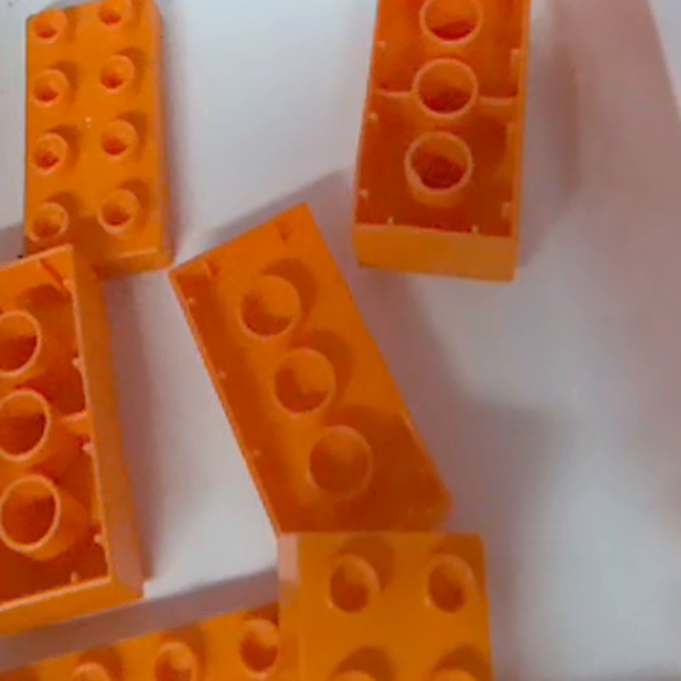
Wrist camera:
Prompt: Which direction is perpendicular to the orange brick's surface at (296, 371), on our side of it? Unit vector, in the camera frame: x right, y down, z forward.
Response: x=-0.22, y=-0.22, z=-0.95

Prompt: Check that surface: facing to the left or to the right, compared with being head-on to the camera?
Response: Left.

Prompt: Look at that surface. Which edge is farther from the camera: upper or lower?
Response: Upper.

